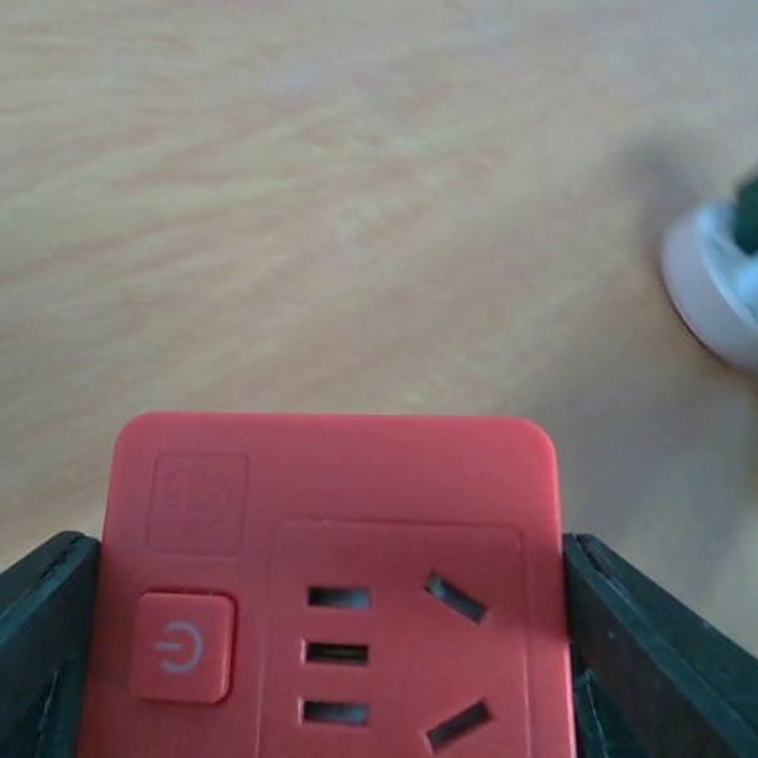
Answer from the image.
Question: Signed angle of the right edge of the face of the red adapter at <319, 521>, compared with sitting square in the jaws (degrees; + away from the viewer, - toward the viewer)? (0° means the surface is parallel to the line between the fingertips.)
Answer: -6

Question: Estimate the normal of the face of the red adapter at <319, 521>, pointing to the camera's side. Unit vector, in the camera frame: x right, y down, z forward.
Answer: [-0.03, -0.29, -0.96]

